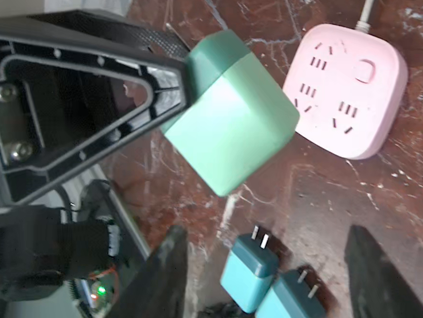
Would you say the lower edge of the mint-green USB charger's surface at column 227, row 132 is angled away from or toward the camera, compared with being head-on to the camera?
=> Away.
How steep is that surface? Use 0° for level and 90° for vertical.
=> 36°.
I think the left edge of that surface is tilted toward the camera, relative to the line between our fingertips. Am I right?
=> No.
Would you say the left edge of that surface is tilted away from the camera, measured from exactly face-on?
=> Yes.
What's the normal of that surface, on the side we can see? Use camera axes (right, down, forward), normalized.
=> x=-0.39, y=0.47, z=-0.79
